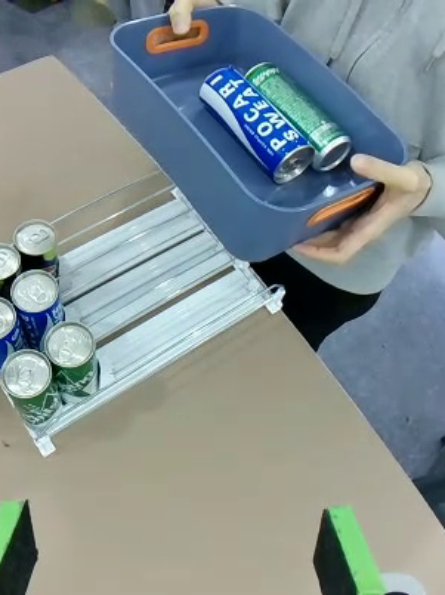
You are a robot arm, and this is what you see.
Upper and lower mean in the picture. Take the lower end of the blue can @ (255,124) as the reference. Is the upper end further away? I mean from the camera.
Yes

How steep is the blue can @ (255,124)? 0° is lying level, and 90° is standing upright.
1 degree

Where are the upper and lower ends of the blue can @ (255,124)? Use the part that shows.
(208,77) and (302,172)

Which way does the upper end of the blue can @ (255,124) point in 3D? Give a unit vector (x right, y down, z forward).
[-0.58, -0.77, 0.26]

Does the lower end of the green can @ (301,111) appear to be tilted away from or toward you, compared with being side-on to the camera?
Toward me

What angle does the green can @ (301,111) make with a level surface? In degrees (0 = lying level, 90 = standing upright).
3 degrees

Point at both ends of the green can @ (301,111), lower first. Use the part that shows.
(346,159) and (254,66)

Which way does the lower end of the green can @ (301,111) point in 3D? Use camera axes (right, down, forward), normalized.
[0.58, 0.78, -0.24]

